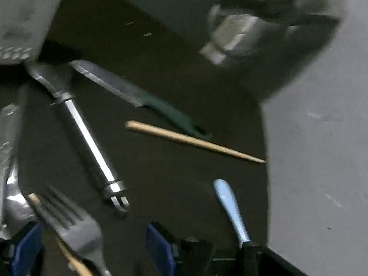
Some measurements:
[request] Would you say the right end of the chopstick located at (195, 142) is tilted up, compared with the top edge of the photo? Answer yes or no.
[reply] no
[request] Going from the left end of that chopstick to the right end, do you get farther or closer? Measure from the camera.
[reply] farther
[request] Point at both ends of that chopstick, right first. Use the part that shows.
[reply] (265, 162) and (125, 123)
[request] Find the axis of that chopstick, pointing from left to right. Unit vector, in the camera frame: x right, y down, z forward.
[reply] (0.74, 0.20, 0.64)
